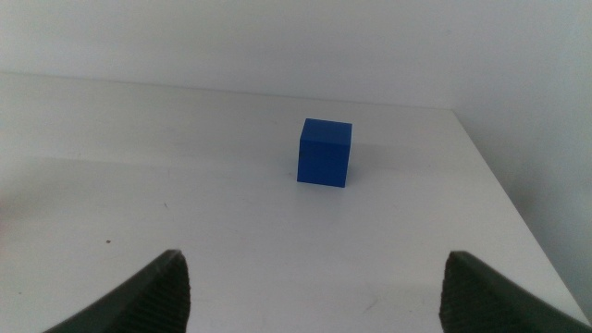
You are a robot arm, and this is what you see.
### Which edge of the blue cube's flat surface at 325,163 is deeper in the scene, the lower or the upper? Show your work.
Normal (right, down, forward): x=-0.12, y=0.53, z=-0.84
Result: The lower edge.

